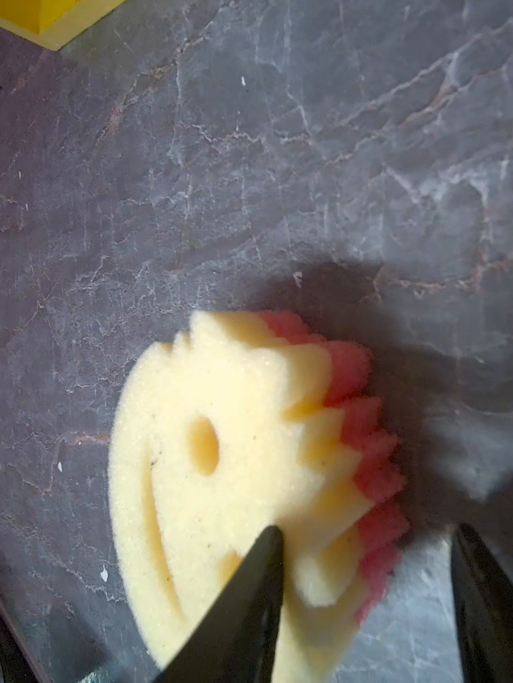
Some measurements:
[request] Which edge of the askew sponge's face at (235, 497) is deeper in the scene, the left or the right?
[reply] left
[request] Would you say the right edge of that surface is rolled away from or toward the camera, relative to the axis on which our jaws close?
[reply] toward
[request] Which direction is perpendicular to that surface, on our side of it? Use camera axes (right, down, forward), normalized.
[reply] [-0.76, 0.04, -0.65]
